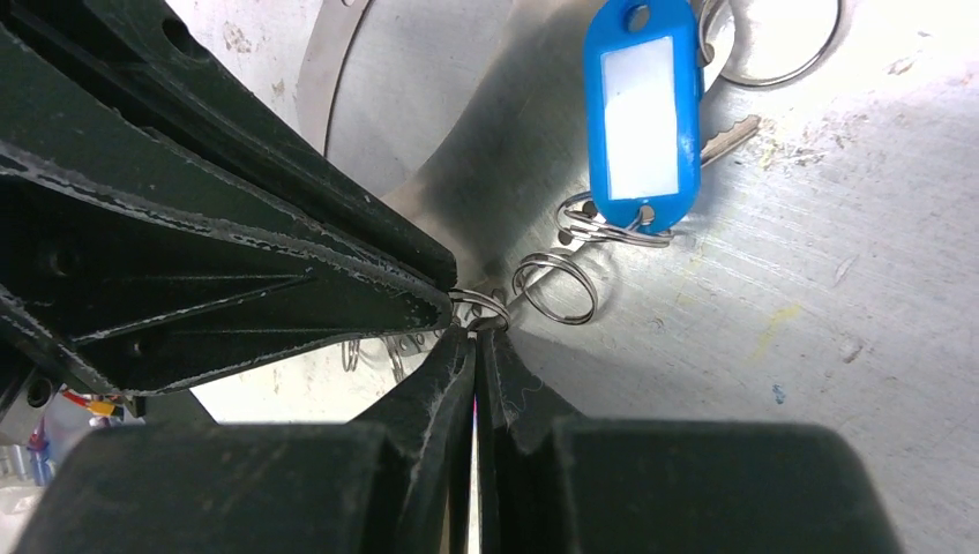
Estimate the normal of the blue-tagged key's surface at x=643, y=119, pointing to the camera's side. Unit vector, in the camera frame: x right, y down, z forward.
x=-0.56, y=0.16, z=-0.81
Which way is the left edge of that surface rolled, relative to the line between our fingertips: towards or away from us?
away
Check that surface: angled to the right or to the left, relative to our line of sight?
left
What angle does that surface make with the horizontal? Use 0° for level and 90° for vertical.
5 degrees
